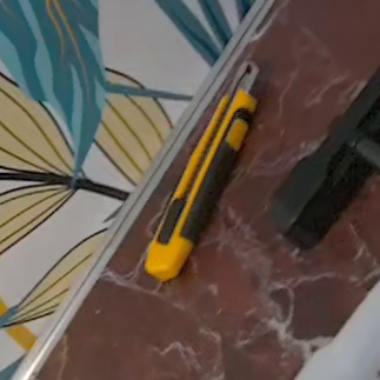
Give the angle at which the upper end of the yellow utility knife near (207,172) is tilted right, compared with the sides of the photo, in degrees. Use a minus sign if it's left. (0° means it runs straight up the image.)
25
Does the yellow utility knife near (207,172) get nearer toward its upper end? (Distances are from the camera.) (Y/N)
N
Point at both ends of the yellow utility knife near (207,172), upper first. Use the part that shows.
(258,66) and (157,278)
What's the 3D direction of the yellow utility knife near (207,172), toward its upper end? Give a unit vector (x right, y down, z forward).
x=0.45, y=-0.87, z=0.21
